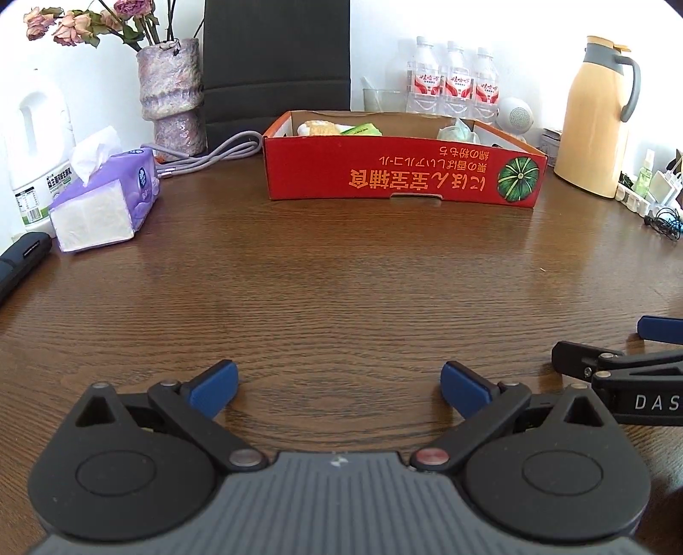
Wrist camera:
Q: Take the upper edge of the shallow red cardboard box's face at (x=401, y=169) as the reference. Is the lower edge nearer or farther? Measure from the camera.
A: farther
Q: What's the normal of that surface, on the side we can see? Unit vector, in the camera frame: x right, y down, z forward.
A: x=0.04, y=0.64, z=-0.77
